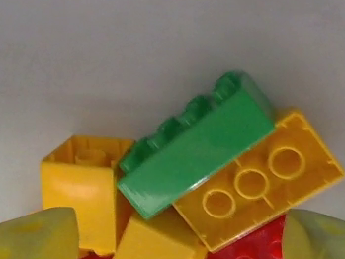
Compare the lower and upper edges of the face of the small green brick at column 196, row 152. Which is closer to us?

the upper edge

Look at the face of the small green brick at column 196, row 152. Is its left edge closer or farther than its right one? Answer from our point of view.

farther

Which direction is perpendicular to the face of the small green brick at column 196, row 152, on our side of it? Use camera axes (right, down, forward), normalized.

x=-0.20, y=0.33, z=-0.92

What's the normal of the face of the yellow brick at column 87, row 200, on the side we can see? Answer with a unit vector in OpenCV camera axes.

x=-0.19, y=0.31, z=-0.93

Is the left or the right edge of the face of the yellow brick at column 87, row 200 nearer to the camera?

the right edge

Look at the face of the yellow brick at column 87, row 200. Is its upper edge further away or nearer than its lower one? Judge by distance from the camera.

nearer

